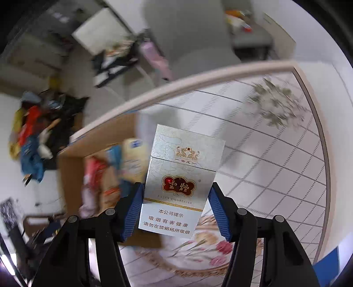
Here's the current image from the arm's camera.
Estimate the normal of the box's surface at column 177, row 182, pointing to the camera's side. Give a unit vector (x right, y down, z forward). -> x=-0.02, y=0.10, z=-0.99
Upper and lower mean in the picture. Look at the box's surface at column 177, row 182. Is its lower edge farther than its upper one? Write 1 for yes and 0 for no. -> 1
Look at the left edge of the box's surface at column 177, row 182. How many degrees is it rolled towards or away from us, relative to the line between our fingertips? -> away by 2 degrees
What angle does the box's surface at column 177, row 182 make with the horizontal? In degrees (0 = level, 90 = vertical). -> 21 degrees
